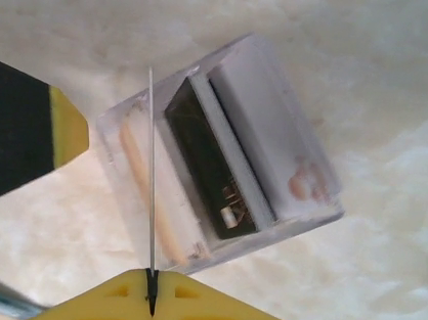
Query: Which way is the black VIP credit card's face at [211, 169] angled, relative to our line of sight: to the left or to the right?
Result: Left.
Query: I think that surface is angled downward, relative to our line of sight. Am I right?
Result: Yes.
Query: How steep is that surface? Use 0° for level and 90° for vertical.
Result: 60 degrees.
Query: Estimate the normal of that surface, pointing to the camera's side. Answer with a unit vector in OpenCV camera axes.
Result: x=-0.82, y=0.31, z=-0.49
